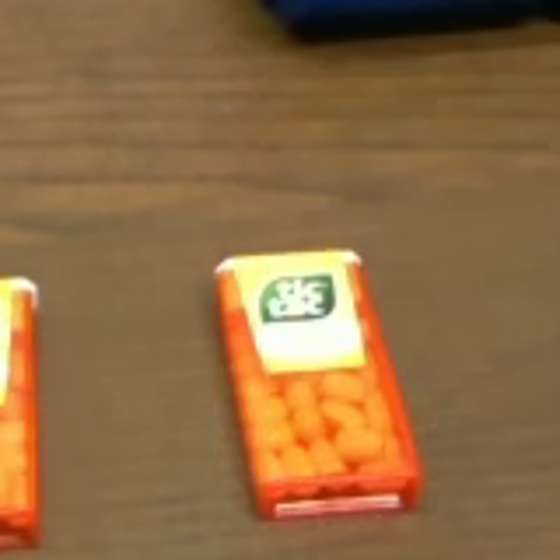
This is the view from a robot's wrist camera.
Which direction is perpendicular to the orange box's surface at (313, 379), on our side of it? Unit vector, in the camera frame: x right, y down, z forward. [0.10, -0.60, -0.80]
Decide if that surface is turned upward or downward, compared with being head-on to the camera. Up.
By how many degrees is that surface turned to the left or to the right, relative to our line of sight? Right by 8 degrees.
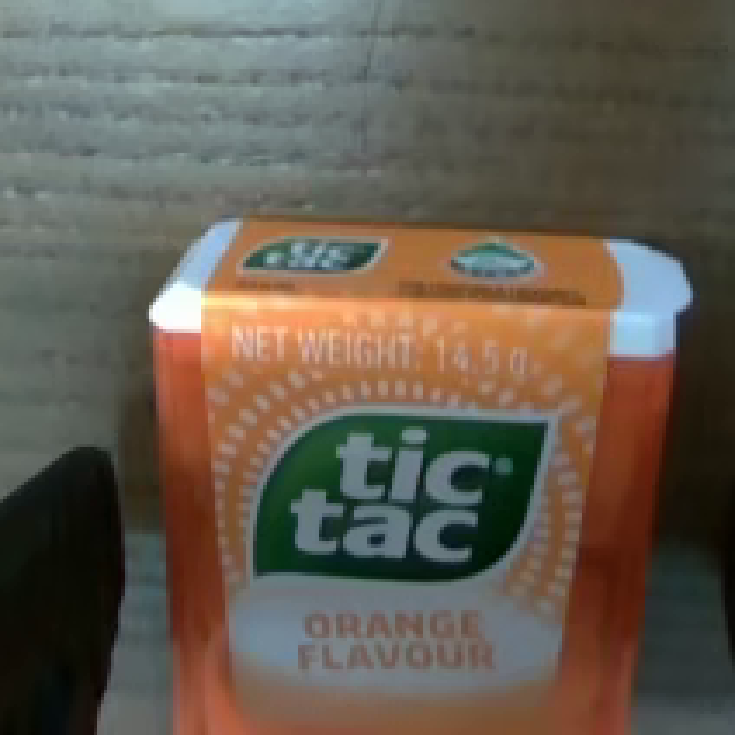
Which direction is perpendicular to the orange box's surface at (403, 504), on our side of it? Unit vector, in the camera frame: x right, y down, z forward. [-0.08, 0.45, -0.89]
